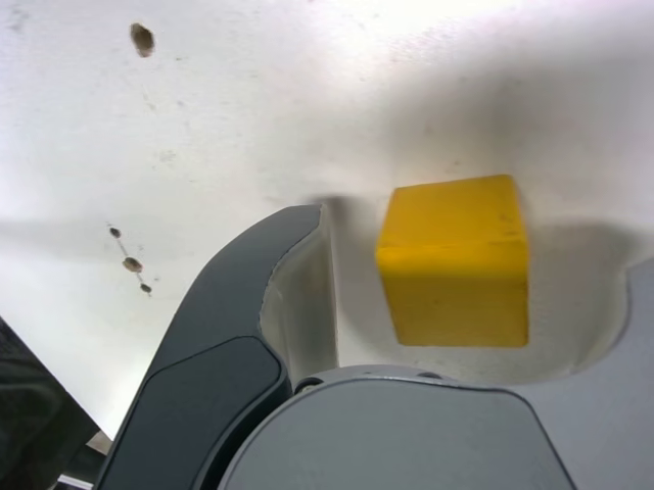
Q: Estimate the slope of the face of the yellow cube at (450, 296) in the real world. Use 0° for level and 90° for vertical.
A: 3 degrees
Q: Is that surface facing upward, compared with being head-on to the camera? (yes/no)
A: no
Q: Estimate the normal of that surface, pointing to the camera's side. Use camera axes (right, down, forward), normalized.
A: (-0.27, 0.51, -0.82)
